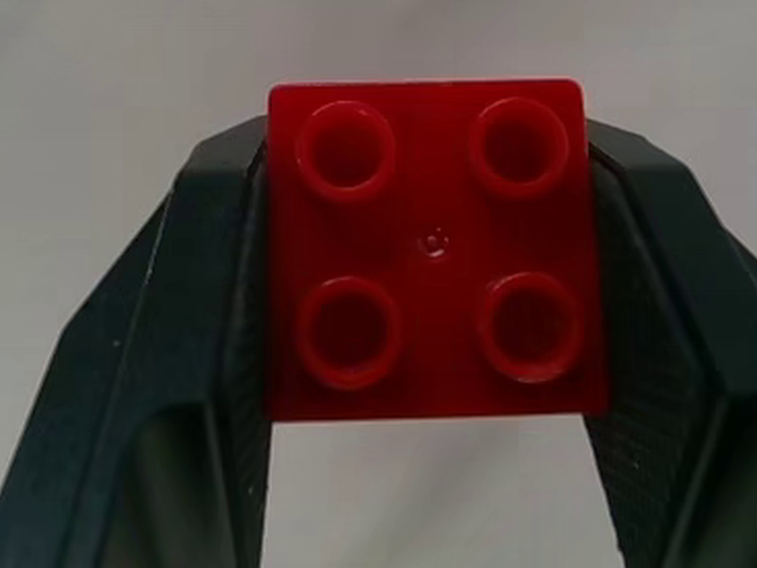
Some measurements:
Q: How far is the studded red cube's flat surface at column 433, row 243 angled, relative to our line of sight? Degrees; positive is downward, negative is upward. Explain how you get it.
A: Normal (right, down, forward): [-0.01, 0.05, -1.00]
Result: 0
